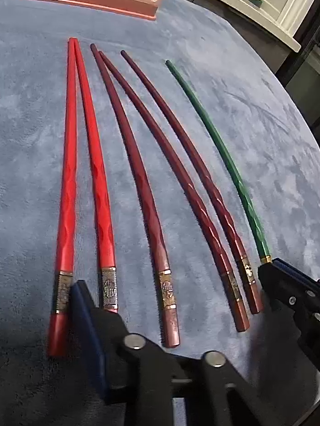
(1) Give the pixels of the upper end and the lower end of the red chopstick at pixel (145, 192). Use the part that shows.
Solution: (91, 44) and (173, 347)
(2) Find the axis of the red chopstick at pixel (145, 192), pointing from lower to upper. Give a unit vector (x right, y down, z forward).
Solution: (-0.24, -0.91, 0.35)
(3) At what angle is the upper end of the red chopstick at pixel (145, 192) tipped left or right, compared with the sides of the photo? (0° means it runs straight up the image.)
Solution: Left by 15 degrees
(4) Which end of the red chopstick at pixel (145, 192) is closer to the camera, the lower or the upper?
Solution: The lower end
